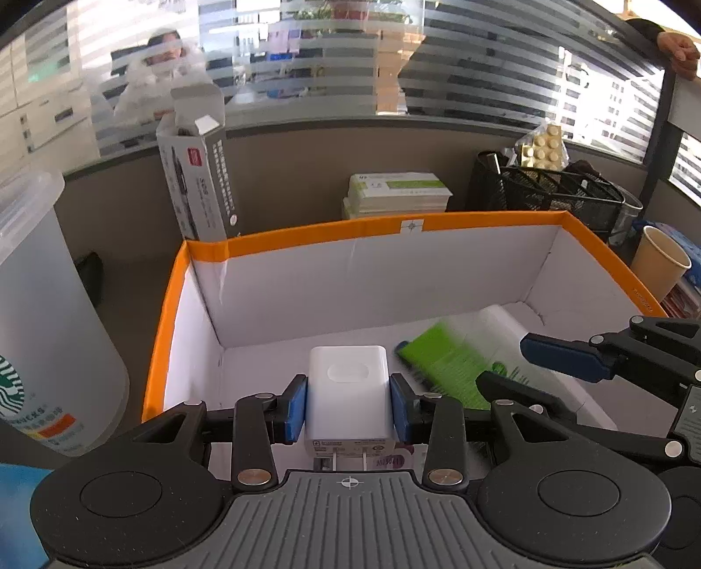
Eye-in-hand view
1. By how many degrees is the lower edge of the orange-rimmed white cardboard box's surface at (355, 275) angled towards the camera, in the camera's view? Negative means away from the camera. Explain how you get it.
Normal (right, down, forward): [0.21, 0.67, -0.71]
Result: -42
